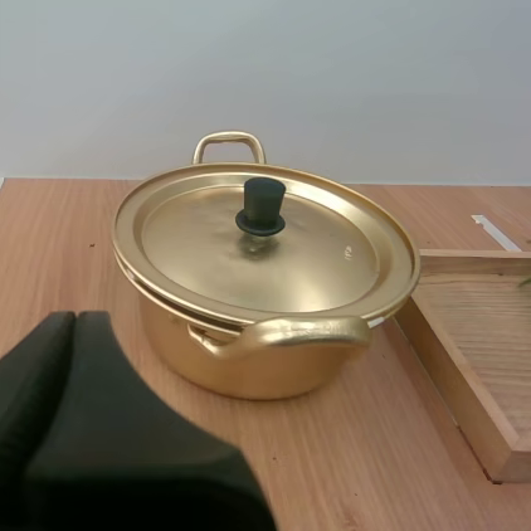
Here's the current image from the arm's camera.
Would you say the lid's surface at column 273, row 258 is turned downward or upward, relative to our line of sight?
Up.
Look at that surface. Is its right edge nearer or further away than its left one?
Further away.
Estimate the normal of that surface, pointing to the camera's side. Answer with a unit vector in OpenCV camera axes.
(0.17, -0.79, -0.58)
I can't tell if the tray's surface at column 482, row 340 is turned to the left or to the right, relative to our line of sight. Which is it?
Right.
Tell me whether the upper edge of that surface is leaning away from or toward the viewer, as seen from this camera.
Away.
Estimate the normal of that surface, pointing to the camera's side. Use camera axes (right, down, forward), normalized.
(0.14, -0.80, -0.59)
